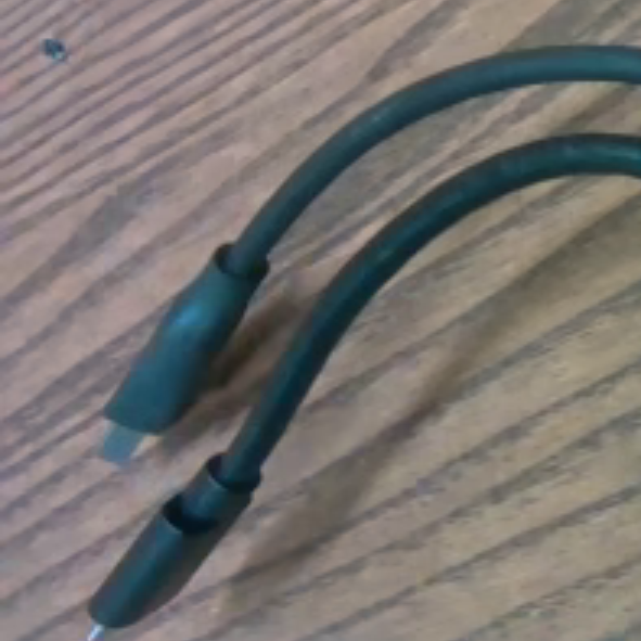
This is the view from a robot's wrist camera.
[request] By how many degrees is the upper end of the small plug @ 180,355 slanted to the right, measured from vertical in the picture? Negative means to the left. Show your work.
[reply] Ends: upper 244,257; lower 111,459
Result: 33
